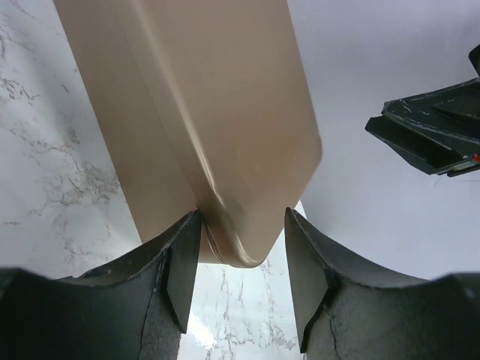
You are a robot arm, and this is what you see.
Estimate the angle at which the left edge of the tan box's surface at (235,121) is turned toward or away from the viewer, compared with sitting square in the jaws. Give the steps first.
Normal (right, down, forward): (0.83, -0.13, -0.54)
Line between the fingertips: (1.00, -0.01, -0.02)
Result: 57° toward the viewer
